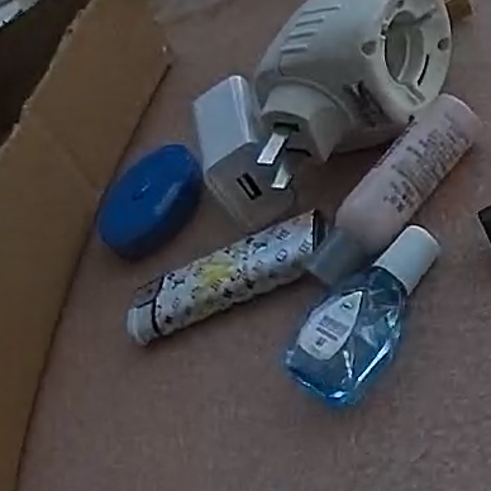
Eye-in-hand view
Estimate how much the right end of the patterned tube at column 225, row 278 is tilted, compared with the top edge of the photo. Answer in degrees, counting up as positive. 25
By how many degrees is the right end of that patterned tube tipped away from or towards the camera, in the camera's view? 28 degrees towards
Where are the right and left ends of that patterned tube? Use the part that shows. column 328, row 232 and column 125, row 328
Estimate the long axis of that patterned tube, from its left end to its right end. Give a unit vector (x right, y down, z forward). x=0.84, y=-0.34, z=-0.43
